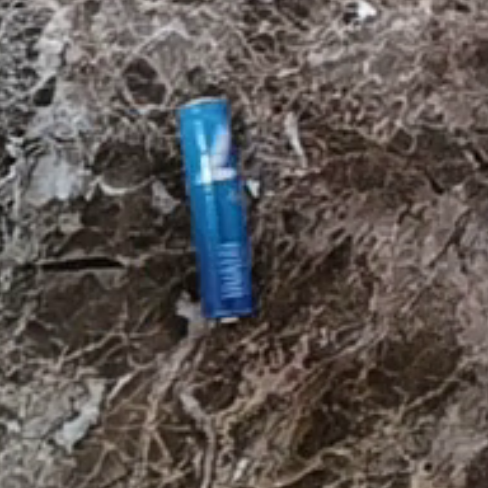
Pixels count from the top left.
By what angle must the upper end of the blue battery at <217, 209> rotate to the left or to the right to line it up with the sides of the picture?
Turn it 8 degrees right
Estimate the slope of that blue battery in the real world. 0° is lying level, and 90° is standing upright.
2 degrees
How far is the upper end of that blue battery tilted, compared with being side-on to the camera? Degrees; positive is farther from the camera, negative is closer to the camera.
5
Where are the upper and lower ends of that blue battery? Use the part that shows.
<199, 99> and <229, 319>
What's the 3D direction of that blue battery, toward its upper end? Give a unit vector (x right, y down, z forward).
[-0.14, -0.99, 0.05]
